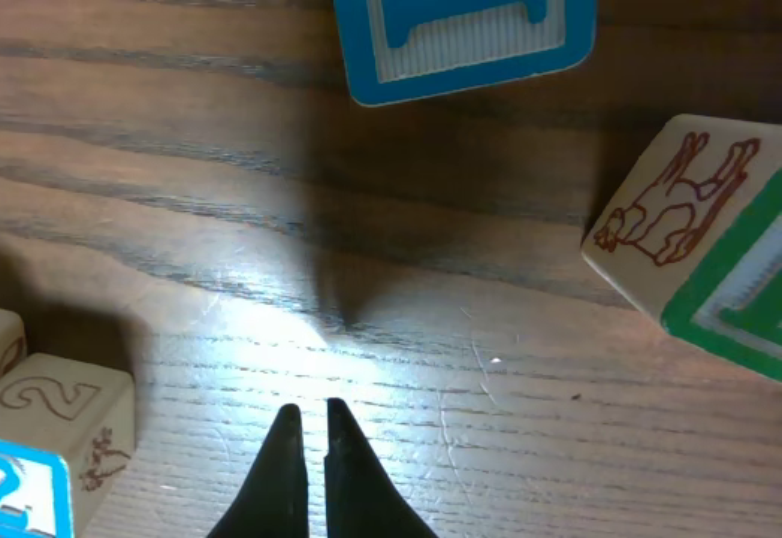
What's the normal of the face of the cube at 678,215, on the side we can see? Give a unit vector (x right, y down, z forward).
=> [-0.90, -0.39, -0.21]
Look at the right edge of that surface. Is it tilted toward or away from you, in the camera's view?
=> toward me
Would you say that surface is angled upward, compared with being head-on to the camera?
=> yes
